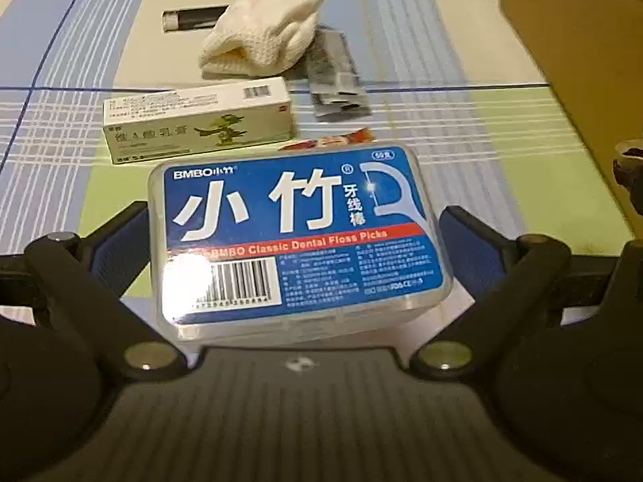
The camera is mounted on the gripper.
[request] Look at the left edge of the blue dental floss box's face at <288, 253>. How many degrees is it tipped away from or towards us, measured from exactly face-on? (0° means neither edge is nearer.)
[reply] 3° towards.
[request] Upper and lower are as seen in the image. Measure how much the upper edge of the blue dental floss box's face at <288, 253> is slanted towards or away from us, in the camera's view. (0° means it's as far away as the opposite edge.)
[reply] 19° away.
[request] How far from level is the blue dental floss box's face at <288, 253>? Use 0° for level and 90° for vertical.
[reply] 8°.
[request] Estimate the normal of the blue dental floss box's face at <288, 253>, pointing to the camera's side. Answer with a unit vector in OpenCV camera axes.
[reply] x=0.10, y=-0.35, z=-0.93
